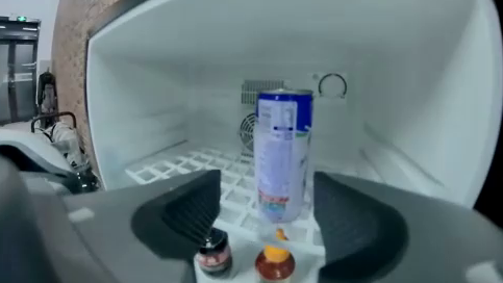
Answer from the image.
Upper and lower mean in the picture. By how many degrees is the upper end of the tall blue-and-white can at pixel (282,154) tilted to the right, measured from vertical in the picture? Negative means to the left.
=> 1
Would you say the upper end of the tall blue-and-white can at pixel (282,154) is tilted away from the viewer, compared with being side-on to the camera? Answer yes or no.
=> no
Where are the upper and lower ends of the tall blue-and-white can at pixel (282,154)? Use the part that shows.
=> (283,91) and (280,223)
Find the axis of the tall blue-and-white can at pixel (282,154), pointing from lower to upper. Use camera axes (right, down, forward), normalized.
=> (-0.02, -0.94, -0.34)
